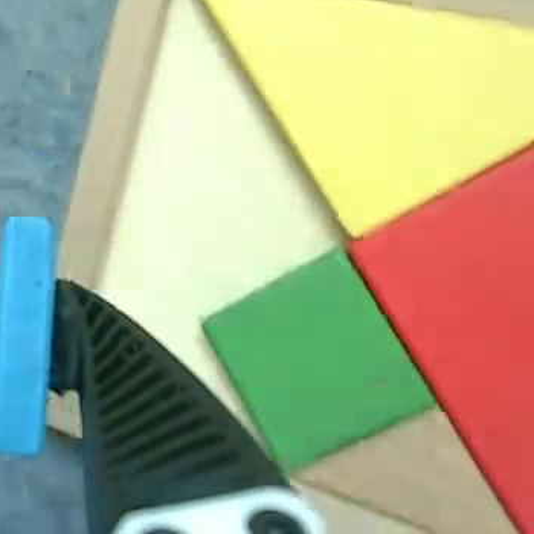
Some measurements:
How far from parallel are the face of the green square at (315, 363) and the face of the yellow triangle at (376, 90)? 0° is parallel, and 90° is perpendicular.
1 deg

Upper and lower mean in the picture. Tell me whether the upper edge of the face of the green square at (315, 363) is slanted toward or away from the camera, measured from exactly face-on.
toward the camera

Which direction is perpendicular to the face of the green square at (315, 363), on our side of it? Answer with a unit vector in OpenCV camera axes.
x=-0.02, y=0.10, z=-1.00

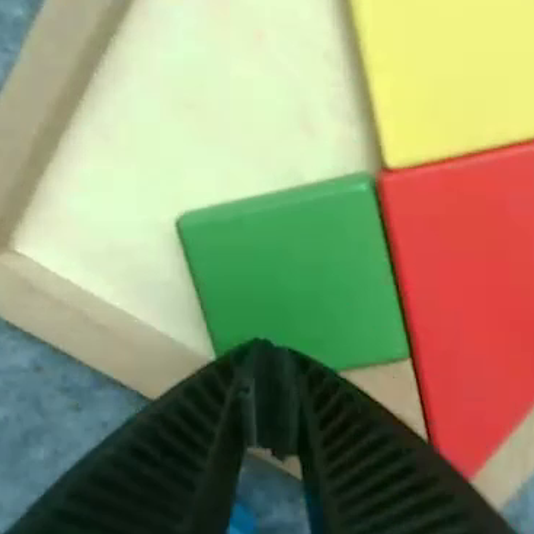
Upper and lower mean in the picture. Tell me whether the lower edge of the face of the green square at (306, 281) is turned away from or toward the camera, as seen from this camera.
away from the camera

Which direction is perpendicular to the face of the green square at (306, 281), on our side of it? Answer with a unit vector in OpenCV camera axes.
x=-0.14, y=0.33, z=-0.93

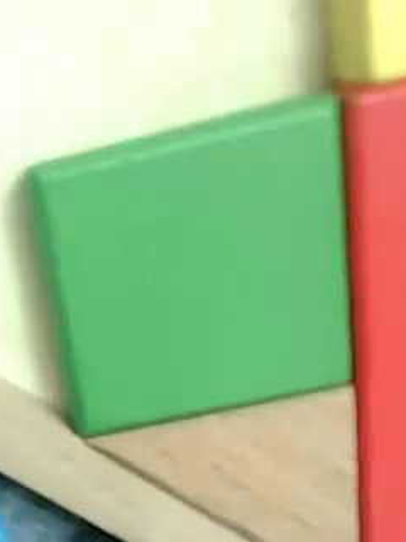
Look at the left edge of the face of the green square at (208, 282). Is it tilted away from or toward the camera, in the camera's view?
toward the camera

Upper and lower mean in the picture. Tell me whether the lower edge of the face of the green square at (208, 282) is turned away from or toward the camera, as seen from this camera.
away from the camera

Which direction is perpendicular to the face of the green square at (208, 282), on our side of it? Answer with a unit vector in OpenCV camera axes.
x=0.30, y=0.22, z=-0.93

